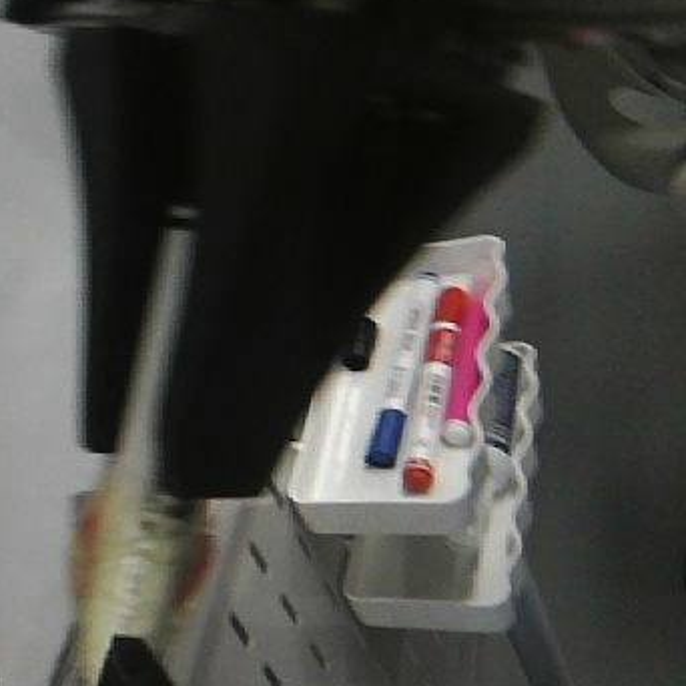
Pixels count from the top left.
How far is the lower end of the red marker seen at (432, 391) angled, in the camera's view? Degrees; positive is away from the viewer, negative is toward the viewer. -45
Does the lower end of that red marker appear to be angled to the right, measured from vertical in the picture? No
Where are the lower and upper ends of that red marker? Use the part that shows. (412, 493) and (453, 287)
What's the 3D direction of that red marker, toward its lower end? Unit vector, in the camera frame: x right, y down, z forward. [-0.17, 0.68, -0.72]
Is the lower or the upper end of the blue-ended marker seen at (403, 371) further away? Upper
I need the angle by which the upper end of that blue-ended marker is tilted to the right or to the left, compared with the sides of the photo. Right by 14°
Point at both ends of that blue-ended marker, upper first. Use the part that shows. (429, 271) and (379, 468)
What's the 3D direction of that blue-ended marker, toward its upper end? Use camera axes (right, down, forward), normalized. [0.19, -0.66, 0.72]
